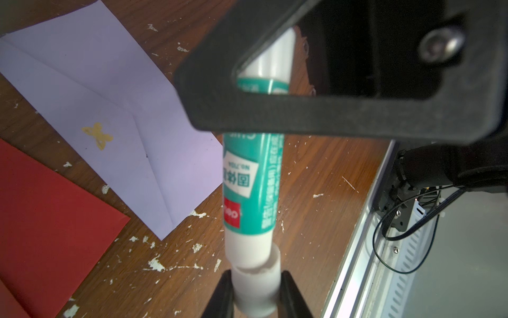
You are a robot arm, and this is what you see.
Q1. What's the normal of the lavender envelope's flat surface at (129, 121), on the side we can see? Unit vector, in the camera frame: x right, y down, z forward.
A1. x=0.35, y=-0.22, z=-0.91

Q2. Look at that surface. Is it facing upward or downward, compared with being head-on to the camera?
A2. upward

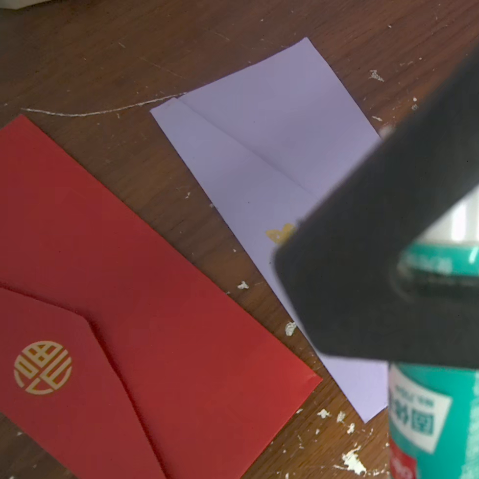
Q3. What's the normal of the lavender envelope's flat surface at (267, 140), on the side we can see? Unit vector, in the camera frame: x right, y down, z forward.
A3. x=-0.28, y=-0.35, z=-0.89

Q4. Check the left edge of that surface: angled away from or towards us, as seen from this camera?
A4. away from us

